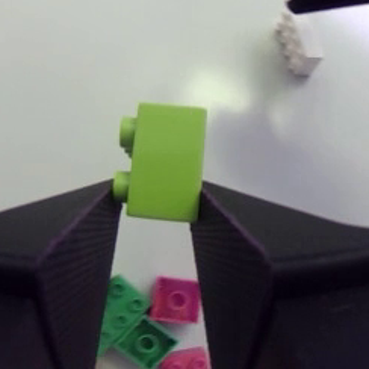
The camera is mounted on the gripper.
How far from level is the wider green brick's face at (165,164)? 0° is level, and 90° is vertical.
16°.

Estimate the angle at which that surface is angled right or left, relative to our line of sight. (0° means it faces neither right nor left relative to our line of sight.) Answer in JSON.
{"direction": "none", "degrees": 0}

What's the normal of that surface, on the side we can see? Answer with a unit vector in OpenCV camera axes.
(0.05, 0.02, -1.00)

